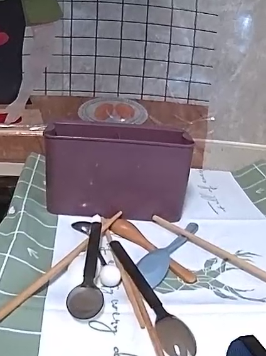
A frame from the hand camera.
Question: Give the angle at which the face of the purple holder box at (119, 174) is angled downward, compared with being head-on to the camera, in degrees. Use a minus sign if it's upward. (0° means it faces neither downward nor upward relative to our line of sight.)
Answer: 22

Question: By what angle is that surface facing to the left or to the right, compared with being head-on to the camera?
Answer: 2° right

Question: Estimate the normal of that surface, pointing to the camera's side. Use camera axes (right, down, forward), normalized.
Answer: (0.06, 0.38, -0.92)

